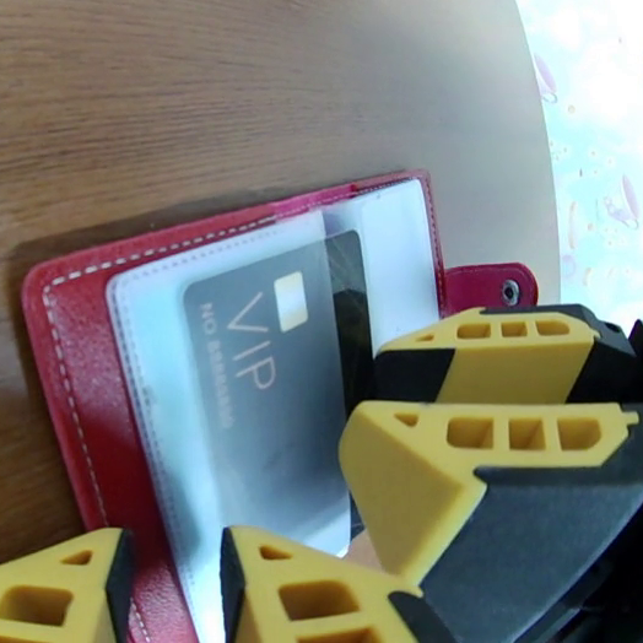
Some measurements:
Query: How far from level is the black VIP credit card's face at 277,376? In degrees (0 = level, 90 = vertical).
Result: 1 degree
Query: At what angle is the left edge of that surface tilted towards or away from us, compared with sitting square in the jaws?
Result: Towards us by 38 degrees
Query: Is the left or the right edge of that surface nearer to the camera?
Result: The left edge
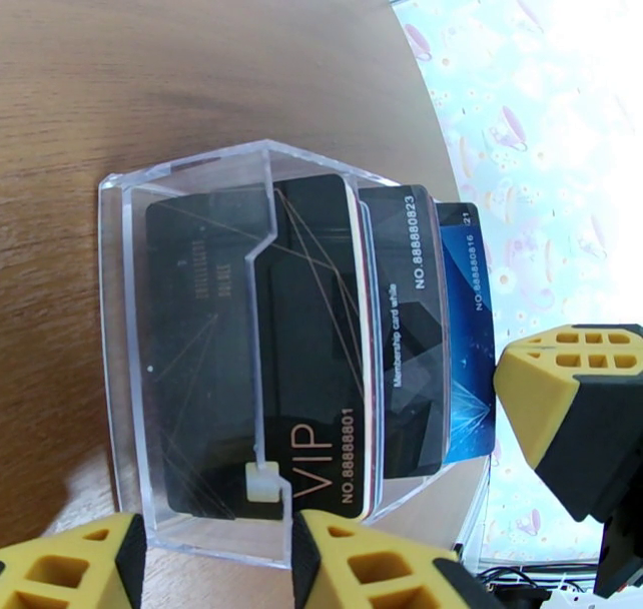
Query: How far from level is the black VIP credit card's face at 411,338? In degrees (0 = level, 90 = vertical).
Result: 43 degrees
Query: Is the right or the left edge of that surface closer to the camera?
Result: The left edge
